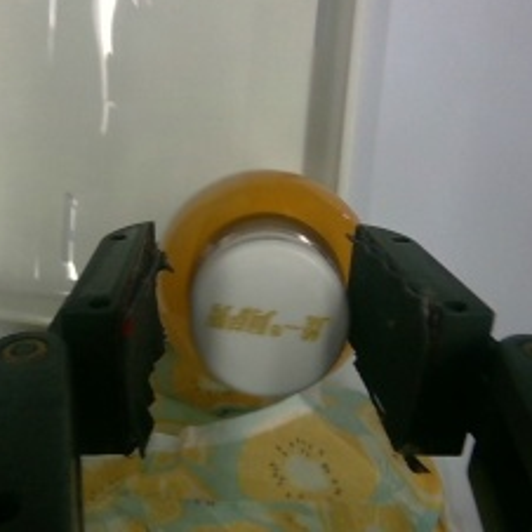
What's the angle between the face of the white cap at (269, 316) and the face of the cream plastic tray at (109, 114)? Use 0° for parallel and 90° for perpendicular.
7 degrees
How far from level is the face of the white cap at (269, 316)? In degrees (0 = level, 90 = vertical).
7 degrees
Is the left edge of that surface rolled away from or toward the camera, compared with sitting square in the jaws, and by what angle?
2 degrees away from the camera
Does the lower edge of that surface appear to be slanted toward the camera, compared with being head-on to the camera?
no
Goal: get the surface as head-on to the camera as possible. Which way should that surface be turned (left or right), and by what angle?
turn it 5 degrees left
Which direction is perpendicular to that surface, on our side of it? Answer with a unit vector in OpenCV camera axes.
[0.08, 0.21, -0.97]
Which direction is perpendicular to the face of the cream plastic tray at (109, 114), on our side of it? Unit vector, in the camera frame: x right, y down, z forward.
[0.01, 0.12, -0.99]
